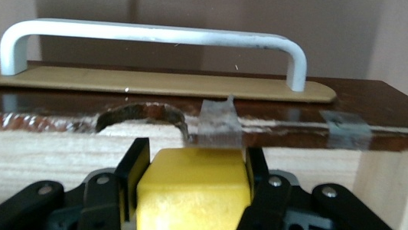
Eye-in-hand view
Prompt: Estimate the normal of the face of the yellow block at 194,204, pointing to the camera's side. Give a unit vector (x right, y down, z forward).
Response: x=-0.06, y=0.27, z=-0.96

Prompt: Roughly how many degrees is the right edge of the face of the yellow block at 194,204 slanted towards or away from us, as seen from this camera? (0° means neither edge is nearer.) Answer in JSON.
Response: {"direction": "towards", "degrees": 6}

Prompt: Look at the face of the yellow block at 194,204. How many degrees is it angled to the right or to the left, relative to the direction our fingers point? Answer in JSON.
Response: {"direction": "left", "degrees": 1}

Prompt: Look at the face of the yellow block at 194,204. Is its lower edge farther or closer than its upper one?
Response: Farther

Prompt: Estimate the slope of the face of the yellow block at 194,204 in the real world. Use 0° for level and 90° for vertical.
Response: 14°

